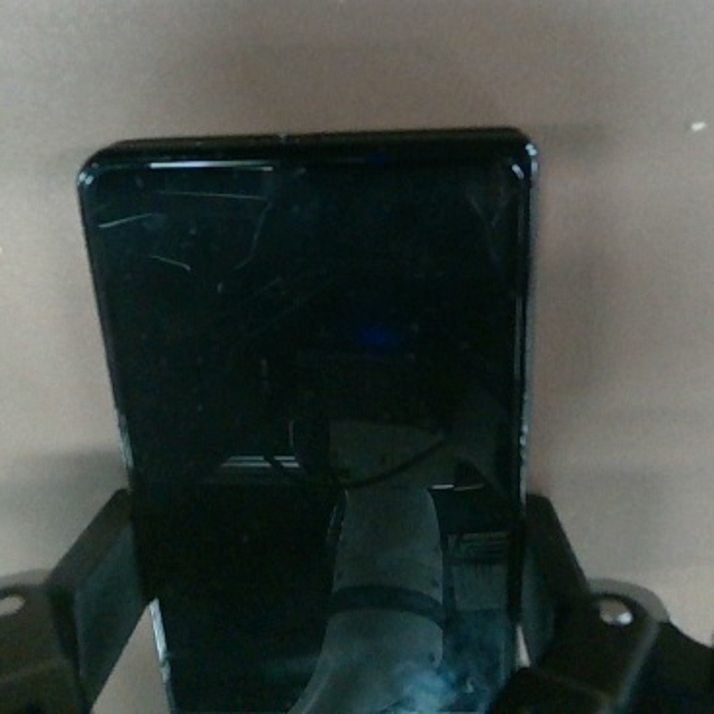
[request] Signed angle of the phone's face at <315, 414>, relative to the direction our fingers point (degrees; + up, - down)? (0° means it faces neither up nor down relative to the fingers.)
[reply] -10
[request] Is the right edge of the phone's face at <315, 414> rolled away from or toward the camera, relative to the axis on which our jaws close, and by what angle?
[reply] 2 degrees toward the camera
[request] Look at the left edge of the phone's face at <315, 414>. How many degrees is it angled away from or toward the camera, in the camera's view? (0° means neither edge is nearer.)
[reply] 8 degrees away from the camera
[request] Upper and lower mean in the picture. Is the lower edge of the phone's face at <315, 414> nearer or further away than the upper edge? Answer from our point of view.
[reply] further away
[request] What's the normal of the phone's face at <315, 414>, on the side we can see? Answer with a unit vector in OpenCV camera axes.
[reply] x=-0.07, y=0.42, z=-0.90
